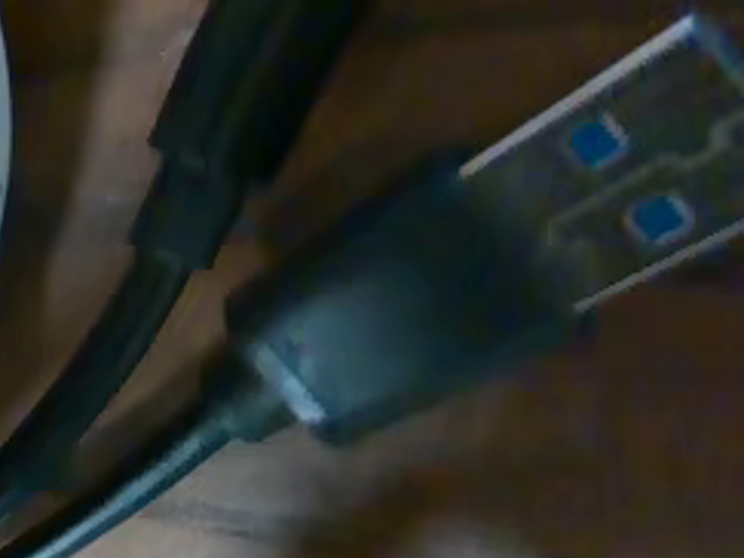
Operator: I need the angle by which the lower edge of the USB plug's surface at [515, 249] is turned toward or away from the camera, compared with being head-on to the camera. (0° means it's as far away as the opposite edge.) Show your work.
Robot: Normal (right, down, forward): [-0.06, 0.05, -1.00]
Result: away by 2°
